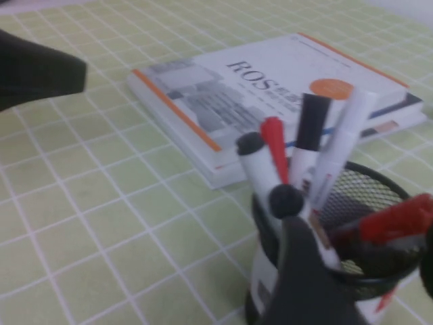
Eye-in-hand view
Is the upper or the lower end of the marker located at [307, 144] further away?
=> Lower
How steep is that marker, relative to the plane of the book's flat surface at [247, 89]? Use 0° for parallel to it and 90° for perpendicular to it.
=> 66 degrees
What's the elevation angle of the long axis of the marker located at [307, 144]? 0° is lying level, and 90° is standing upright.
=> 67 degrees
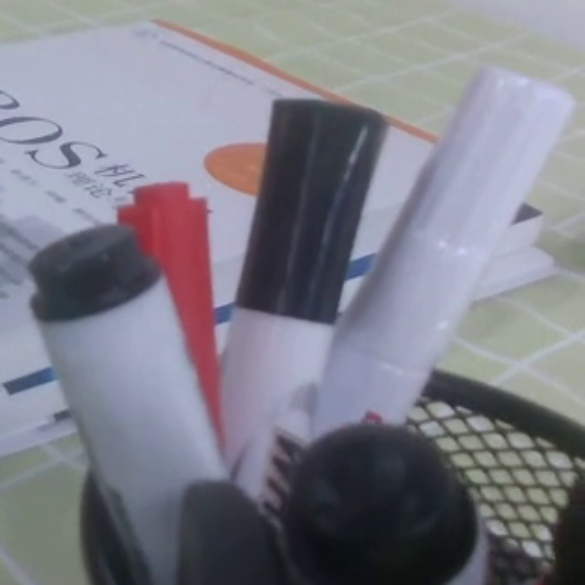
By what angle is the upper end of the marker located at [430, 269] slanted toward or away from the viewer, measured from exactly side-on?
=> Toward by 8 degrees
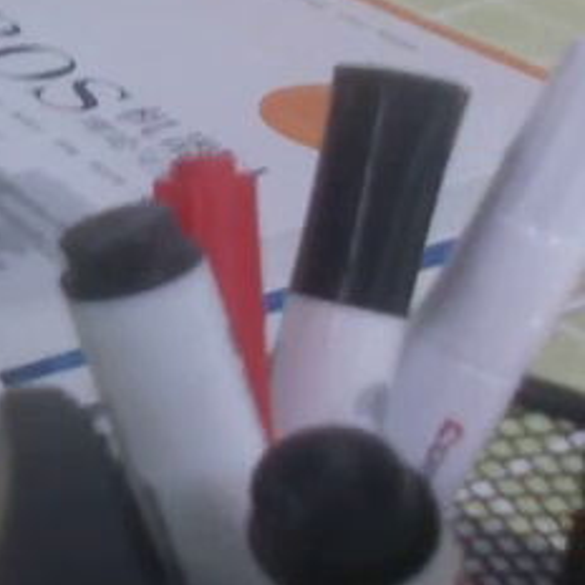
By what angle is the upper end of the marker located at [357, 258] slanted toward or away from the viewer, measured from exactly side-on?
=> Toward by 4 degrees
